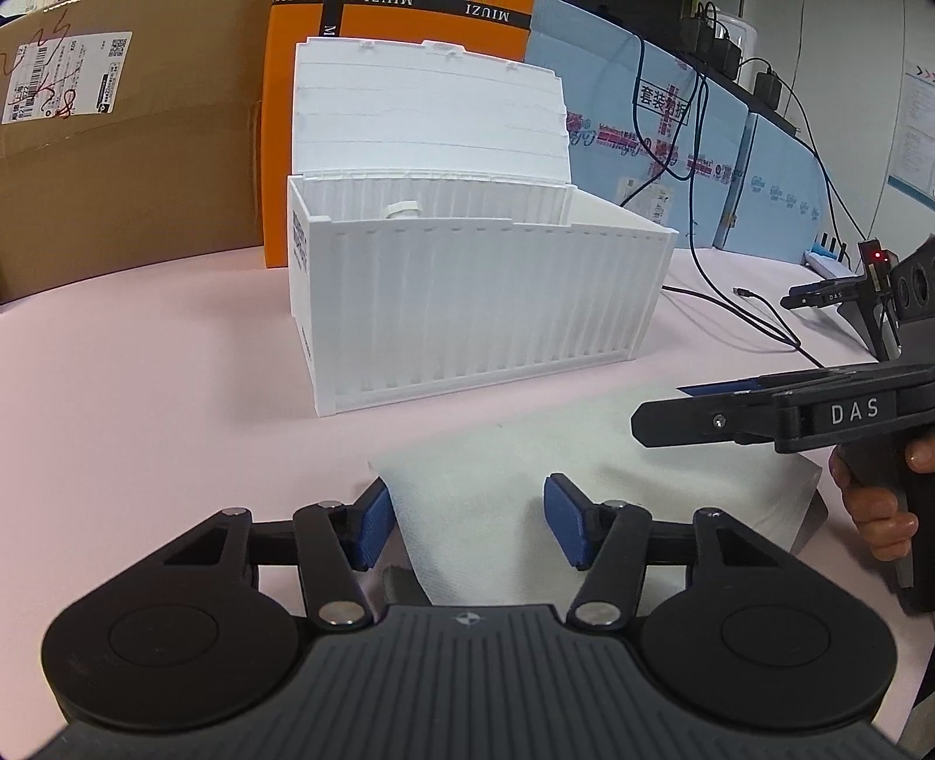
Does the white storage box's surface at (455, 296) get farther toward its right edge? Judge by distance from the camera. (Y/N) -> Y
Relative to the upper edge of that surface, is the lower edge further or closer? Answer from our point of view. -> further
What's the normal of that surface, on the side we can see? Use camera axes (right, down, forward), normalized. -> [0.43, 0.56, -0.71]
